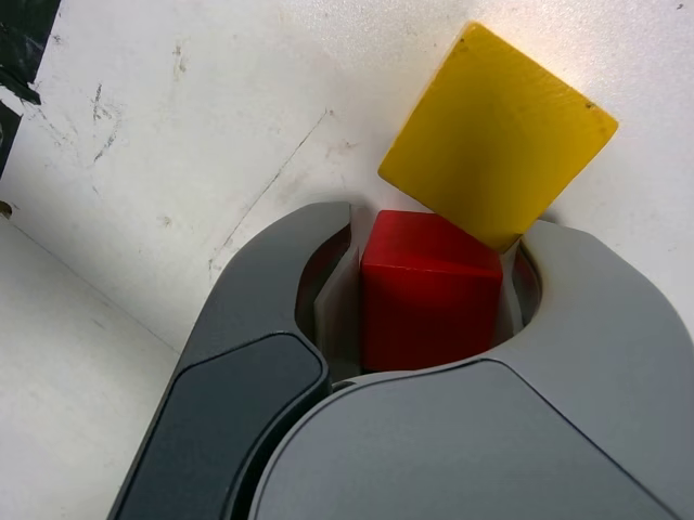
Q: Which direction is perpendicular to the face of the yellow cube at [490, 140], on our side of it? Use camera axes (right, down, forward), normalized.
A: (-0.23, 0.43, -0.87)
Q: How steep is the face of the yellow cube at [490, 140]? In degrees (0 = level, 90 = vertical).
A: 5 deg
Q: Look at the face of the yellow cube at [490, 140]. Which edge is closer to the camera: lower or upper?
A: the upper edge
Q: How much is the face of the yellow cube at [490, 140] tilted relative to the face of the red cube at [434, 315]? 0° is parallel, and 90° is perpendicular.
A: 2 deg
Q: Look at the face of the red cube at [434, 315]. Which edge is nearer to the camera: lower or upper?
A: the upper edge
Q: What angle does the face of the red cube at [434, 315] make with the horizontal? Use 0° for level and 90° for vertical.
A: 6 deg
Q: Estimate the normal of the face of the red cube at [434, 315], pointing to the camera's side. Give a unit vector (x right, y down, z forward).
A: (-0.21, 0.41, -0.89)
